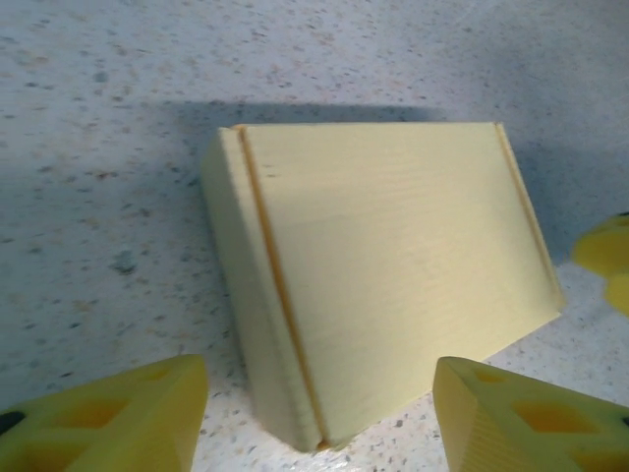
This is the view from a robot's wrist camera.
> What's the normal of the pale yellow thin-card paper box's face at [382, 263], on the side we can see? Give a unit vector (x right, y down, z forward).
x=0.48, y=-0.24, z=-0.84
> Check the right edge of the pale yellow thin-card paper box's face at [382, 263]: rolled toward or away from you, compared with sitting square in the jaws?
Away
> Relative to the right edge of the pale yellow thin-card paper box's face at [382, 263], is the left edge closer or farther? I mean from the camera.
Closer
